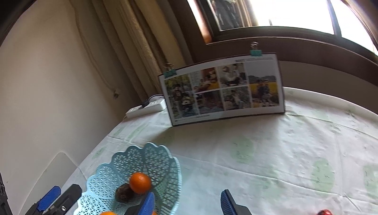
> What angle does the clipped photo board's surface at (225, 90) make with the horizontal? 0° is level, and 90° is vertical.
72°
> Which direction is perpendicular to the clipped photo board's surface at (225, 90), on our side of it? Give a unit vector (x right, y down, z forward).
x=-0.30, y=0.18, z=-0.94
